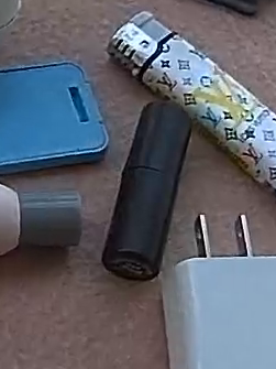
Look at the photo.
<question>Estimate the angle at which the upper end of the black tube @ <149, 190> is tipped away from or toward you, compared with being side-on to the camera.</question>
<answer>Away by 32°.</answer>
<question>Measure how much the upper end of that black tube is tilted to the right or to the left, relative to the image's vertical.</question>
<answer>Right by 13°.</answer>
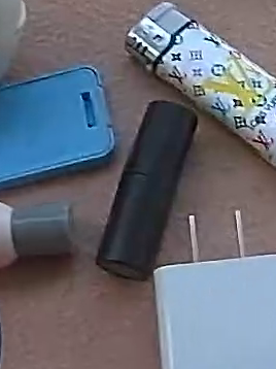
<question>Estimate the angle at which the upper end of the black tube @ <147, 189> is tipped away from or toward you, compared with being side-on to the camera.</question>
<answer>Away by 21°.</answer>
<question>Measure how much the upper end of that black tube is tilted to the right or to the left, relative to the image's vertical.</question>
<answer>Right by 17°.</answer>
